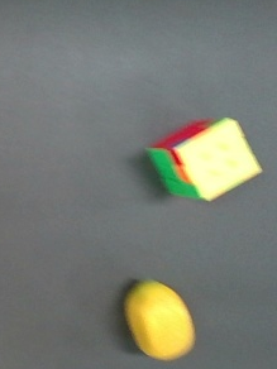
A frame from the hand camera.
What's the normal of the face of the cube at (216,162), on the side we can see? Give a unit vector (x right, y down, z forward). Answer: [0.43, 0.07, -0.90]
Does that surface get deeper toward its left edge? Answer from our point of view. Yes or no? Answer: No
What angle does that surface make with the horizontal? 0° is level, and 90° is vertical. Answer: 2 degrees
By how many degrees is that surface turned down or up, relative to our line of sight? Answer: 3 degrees down
